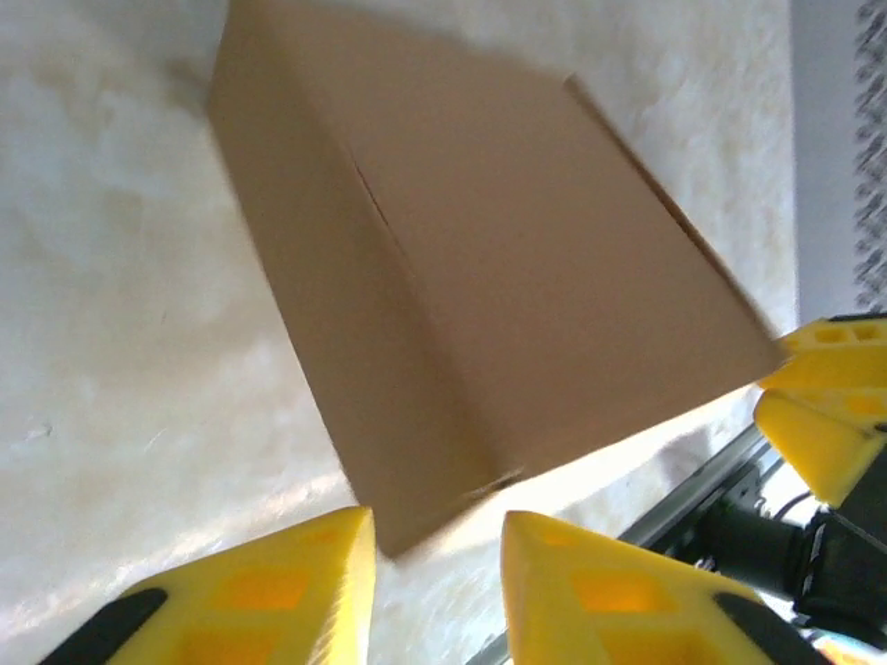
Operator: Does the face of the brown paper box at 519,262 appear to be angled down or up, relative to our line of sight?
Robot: up
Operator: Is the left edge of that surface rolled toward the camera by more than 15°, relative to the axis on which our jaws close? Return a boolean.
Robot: true
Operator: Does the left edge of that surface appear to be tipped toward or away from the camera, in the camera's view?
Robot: toward
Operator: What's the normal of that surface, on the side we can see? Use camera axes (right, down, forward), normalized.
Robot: x=0.48, y=-0.51, z=-0.71
